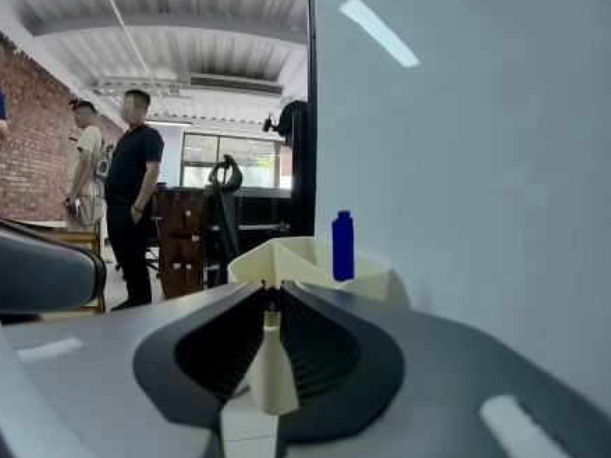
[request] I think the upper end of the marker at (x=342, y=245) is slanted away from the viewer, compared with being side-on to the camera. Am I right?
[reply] No.
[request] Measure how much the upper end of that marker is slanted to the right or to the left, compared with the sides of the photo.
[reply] 0°.
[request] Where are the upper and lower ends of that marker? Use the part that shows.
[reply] (x=342, y=211) and (x=342, y=282)
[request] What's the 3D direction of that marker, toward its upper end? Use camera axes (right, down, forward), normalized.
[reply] x=-0.03, y=-0.98, z=-0.21
